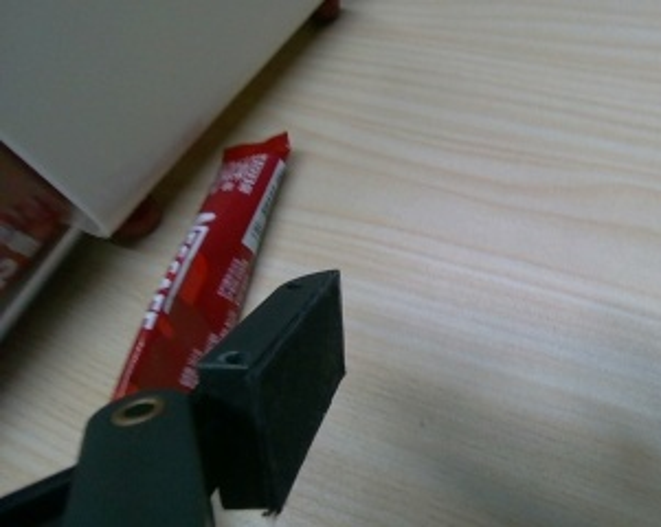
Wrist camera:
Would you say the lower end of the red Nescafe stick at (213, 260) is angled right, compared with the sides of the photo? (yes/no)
No.
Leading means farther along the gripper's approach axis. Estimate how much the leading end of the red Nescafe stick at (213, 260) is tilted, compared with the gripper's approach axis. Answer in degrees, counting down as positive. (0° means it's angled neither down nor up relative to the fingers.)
-35
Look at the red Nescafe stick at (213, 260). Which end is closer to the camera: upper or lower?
The lower end.
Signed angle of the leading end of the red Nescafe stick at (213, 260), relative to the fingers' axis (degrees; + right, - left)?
2
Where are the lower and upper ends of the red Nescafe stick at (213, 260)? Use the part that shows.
(149, 406) and (272, 127)
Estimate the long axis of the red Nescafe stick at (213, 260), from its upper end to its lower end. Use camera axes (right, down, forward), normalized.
(-0.19, 0.79, -0.59)
